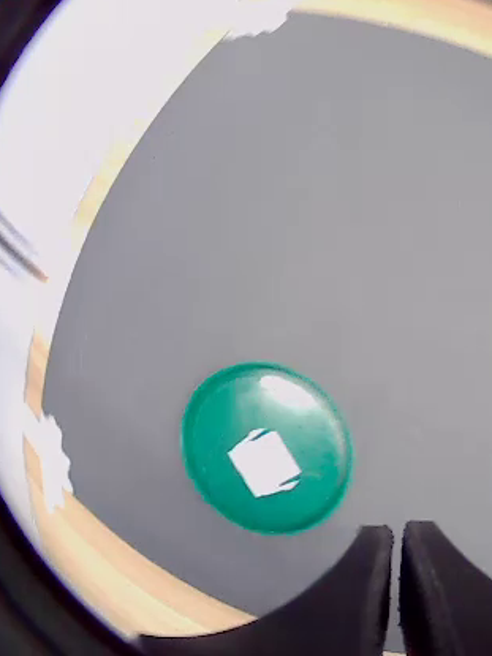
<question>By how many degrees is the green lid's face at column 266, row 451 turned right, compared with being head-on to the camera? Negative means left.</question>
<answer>-12</answer>
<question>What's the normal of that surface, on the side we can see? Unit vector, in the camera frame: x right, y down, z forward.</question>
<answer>[-0.23, -0.20, -0.95]</answer>
